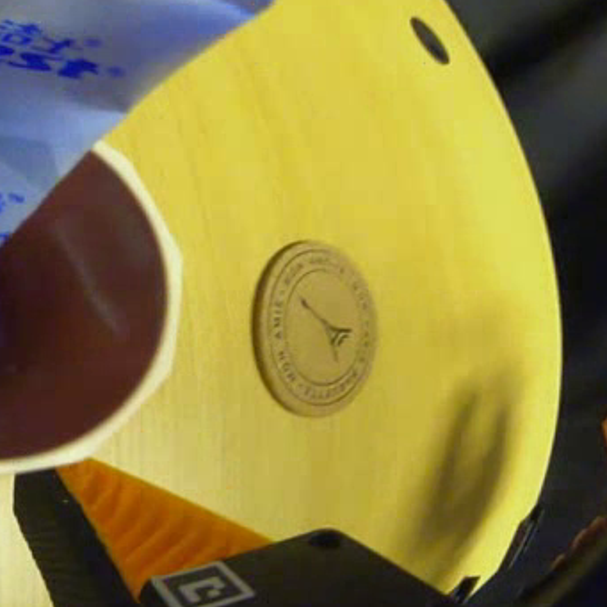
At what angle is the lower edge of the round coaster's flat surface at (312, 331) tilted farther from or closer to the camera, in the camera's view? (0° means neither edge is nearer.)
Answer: 8 deg closer to the camera.
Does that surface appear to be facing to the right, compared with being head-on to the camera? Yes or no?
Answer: Yes.
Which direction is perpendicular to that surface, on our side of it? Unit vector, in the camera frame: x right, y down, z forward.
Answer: [0.76, -0.13, -0.64]
